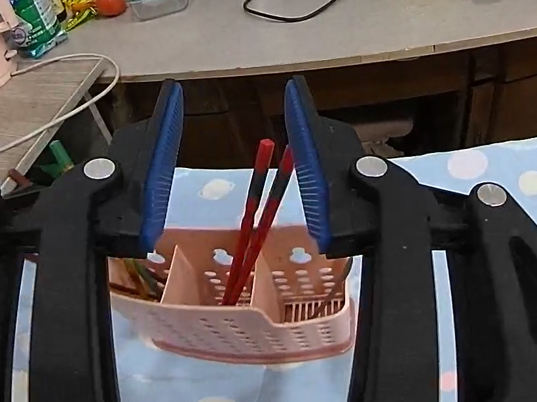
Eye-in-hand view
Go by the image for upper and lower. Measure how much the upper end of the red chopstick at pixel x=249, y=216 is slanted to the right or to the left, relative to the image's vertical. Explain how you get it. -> Ends: upper x=267, y=138; lower x=228, y=293
Result: 14 deg right.
